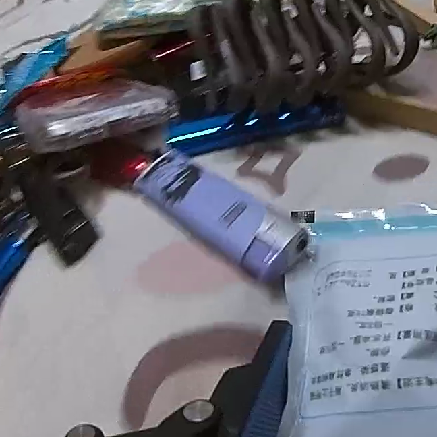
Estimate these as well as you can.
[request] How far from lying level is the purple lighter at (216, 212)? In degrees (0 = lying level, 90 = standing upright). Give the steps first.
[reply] Ends: right (296, 267); left (138, 156)
Axis, left to right (right, down, forward): [0.64, 0.44, -0.63]
Up: [-0.24, -0.64, -0.73]
Result: 1 degree
